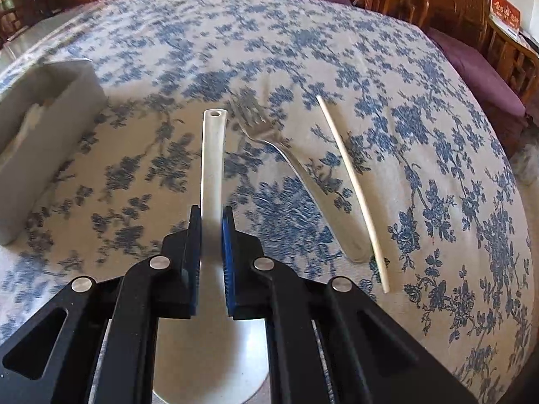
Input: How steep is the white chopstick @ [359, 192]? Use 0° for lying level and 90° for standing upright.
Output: 0°
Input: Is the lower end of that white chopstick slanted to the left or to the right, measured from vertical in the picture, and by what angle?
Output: 19° right
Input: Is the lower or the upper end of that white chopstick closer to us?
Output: lower
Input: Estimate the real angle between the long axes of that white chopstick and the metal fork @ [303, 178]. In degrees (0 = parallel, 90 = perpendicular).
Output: 23°
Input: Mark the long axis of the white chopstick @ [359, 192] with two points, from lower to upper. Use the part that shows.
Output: [386, 293] and [317, 95]
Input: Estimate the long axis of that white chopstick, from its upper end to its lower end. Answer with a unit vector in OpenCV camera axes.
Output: (0.14, 0.87, -0.48)
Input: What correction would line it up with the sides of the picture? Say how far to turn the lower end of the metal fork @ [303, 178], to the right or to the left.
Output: turn it 38° left
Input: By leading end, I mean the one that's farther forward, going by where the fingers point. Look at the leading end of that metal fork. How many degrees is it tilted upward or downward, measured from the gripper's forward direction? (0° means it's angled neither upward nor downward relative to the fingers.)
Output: 31° up
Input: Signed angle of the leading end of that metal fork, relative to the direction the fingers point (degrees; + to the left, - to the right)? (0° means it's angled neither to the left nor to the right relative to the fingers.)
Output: 26
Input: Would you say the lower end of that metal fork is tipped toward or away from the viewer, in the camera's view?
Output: toward
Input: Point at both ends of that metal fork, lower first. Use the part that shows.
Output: [365, 263] and [235, 97]
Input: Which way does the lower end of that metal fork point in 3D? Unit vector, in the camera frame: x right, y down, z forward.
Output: (0.51, 0.76, -0.40)
